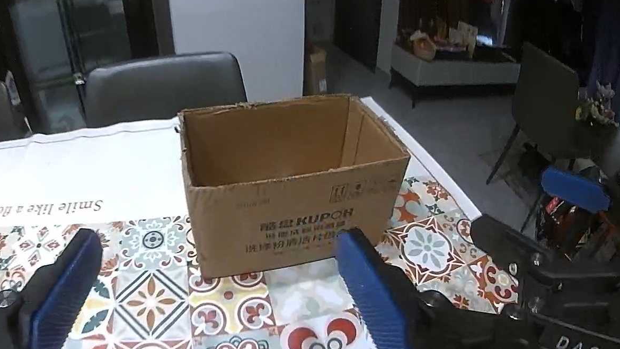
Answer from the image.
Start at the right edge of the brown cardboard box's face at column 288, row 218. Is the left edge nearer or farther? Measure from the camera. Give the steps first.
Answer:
Normal (right, down, forward): [0.33, 0.64, -0.69]
Result: nearer
